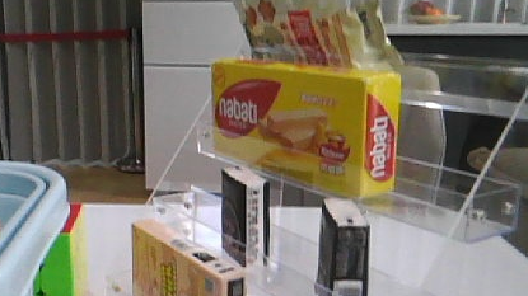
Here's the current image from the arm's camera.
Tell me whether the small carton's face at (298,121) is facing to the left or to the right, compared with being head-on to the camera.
Left.

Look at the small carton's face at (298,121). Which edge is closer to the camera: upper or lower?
Upper.

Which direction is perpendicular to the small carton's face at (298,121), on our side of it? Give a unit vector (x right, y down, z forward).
x=-0.77, y=0.14, z=-0.62

